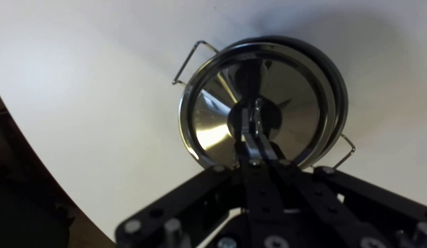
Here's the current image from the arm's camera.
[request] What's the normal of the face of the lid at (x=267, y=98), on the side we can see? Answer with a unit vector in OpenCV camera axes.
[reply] (-0.07, 0.32, -0.94)
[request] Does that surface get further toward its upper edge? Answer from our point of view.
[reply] no
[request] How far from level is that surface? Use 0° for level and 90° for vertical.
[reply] 8°
